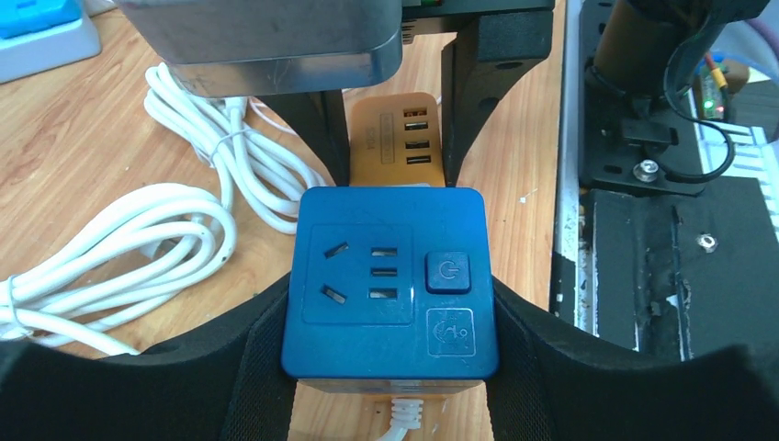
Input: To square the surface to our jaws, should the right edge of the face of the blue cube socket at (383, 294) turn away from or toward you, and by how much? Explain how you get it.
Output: Normal (right, down, forward): (-0.03, -0.42, -0.91)
Line between the fingertips: (1.00, 0.02, -0.03)
Result: Turn it away from me by 1 deg
